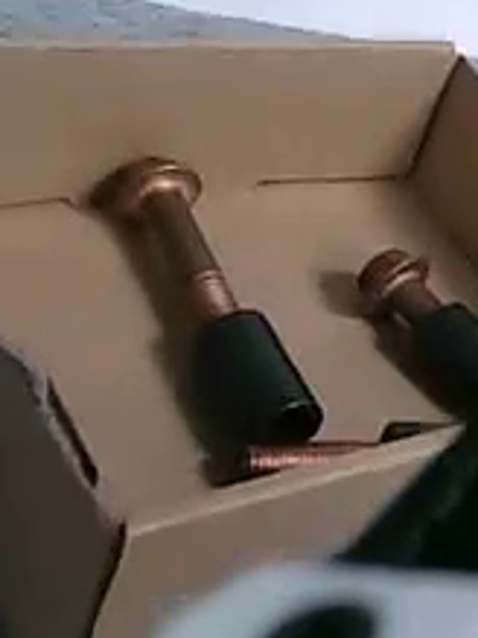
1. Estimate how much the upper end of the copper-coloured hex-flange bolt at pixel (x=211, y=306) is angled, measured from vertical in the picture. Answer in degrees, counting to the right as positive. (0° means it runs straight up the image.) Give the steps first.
Ends: upper (x=142, y=158); lower (x=279, y=454)
Result: -25
